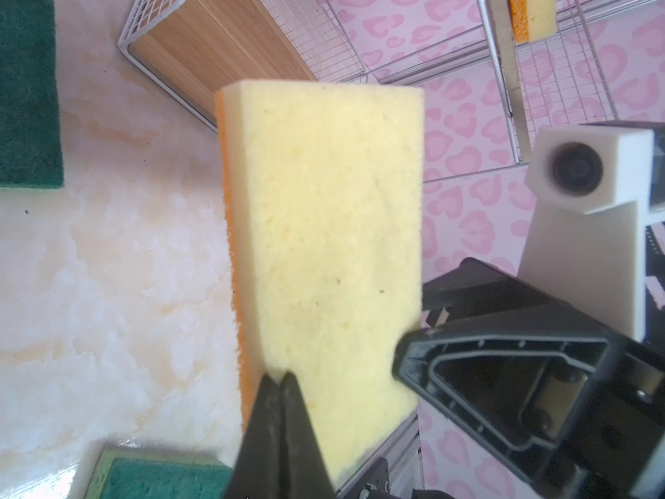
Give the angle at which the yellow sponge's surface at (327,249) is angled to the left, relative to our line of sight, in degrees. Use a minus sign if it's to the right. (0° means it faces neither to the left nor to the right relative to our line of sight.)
-44
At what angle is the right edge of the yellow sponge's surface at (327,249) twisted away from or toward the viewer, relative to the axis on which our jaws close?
away by 34 degrees
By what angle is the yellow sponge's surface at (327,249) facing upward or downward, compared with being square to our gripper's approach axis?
up by 21 degrees
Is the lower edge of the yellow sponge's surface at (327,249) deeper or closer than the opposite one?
deeper
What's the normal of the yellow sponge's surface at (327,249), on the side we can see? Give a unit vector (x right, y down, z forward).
x=0.70, y=0.18, z=-0.70
